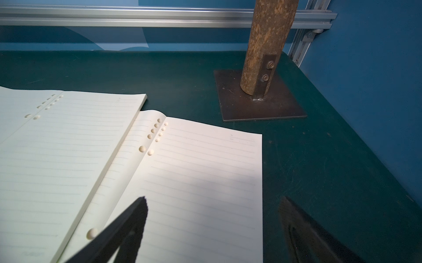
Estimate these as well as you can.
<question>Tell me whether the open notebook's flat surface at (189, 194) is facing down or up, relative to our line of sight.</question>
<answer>up</answer>
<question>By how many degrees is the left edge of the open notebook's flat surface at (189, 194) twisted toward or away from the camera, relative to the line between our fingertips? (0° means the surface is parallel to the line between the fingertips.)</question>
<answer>toward by 3°</answer>
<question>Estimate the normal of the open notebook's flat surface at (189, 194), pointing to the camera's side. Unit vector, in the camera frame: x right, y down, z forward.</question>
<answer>(0.06, -0.65, -0.76)</answer>
